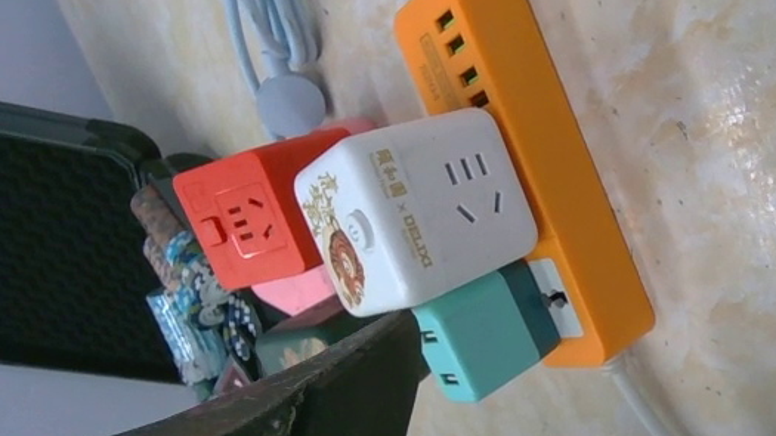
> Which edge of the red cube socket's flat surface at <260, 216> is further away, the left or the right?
The left edge
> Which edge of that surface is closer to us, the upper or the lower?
The upper edge
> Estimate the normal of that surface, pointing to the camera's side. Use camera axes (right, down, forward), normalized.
(-0.59, 0.29, -0.75)
